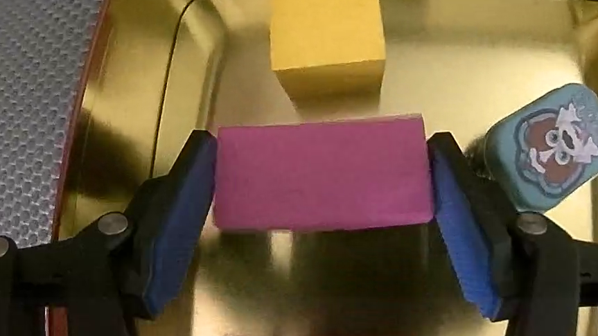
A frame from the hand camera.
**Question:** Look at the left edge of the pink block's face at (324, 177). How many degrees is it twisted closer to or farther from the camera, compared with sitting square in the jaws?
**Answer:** 5° farther from the camera

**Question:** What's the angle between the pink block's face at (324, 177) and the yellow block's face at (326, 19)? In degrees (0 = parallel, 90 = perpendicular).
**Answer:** 2°

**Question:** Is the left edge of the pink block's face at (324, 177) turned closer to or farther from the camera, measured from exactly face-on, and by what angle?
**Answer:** 3° farther from the camera

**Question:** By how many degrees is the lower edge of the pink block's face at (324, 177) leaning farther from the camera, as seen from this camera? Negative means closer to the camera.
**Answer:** -4

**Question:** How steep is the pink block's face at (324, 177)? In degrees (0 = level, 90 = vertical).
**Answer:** 2°

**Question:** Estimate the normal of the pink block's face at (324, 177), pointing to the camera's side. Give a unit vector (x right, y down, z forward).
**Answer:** x=-0.12, y=-0.10, z=-0.99

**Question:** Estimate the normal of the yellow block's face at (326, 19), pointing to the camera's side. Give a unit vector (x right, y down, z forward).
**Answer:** x=-0.15, y=-0.07, z=-0.99

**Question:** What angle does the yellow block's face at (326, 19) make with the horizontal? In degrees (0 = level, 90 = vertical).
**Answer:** 2°

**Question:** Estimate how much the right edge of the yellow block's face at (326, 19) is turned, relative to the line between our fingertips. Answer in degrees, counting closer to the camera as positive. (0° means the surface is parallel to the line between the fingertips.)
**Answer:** 7

